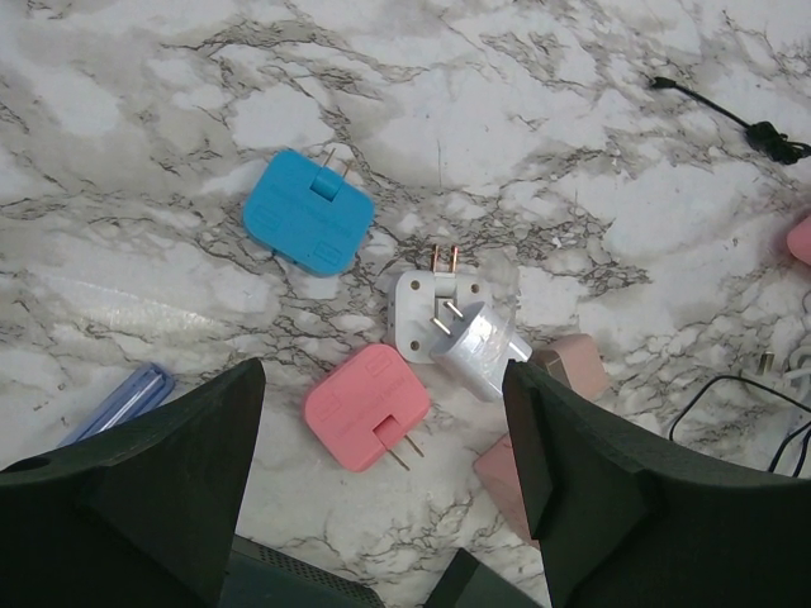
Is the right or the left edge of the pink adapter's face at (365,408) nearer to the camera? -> Left.
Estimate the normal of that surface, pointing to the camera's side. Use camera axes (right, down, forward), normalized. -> x=0.35, y=-0.06, z=-0.93
